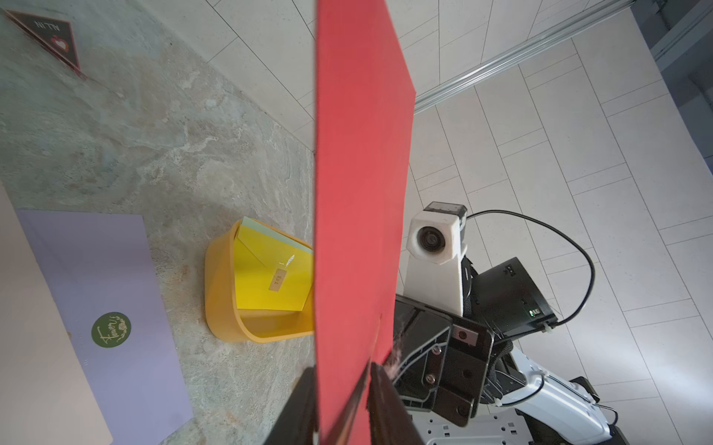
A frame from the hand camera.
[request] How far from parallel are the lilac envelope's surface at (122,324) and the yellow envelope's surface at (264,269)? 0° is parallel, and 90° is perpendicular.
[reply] 42 degrees
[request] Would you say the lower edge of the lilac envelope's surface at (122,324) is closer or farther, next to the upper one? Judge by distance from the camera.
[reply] Closer
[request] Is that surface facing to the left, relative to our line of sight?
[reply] No
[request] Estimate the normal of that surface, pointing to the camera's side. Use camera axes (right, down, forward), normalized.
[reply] [0.91, -0.31, -0.28]
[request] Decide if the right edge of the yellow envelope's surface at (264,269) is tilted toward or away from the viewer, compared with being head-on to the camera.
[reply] Away
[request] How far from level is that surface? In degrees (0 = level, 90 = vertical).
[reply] 42 degrees
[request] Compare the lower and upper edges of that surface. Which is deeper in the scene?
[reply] The lower edge
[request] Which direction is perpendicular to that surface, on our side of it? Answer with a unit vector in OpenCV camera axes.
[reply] [0.76, 0.32, -0.56]
